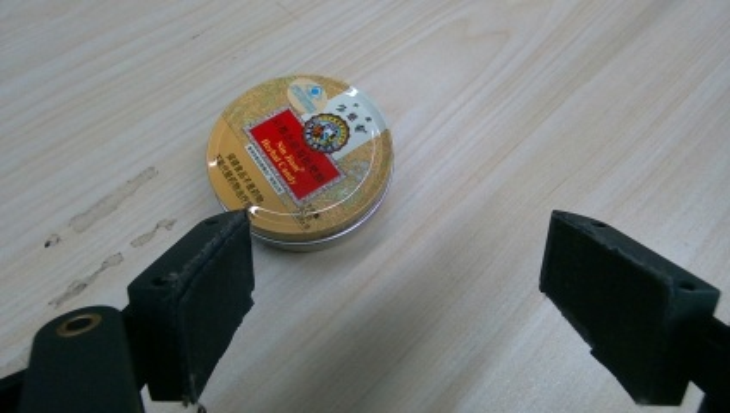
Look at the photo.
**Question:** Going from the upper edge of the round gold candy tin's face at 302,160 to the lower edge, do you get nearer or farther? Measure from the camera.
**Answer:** Nearer

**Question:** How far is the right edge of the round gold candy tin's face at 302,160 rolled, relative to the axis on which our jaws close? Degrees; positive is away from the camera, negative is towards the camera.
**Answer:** 2

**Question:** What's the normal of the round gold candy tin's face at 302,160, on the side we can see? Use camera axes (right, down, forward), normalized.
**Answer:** x=0.03, y=-0.38, z=-0.92

